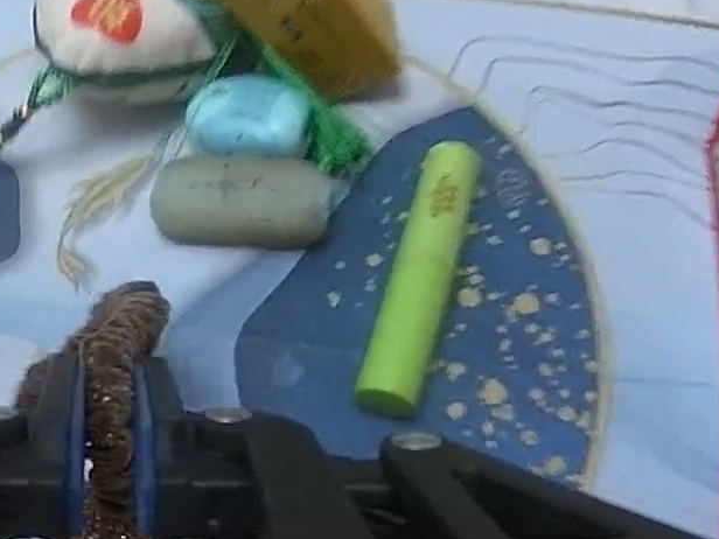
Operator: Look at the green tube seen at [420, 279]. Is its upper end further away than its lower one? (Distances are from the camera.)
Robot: yep
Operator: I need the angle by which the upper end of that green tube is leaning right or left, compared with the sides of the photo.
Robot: 16 degrees right
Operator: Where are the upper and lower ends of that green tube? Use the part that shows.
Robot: [458, 141] and [378, 414]
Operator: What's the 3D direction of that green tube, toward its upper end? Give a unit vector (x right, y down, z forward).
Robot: x=0.28, y=-0.83, z=0.48
